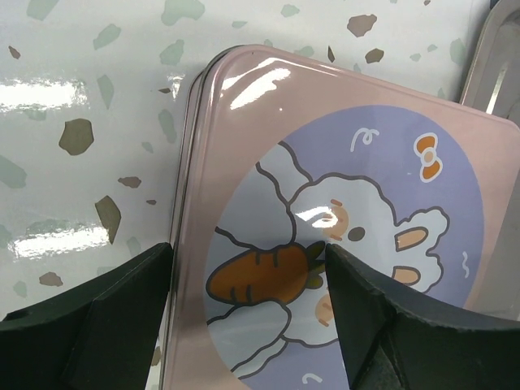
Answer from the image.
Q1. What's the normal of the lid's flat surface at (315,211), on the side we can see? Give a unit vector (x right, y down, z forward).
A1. x=0.32, y=0.26, z=-0.91

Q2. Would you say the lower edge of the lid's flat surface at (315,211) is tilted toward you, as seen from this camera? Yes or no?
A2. No.

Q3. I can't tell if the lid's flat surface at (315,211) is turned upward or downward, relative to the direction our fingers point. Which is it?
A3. Up.

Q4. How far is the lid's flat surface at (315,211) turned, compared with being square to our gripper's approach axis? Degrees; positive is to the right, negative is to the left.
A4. 22

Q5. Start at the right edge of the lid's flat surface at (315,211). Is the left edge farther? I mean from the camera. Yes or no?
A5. No.

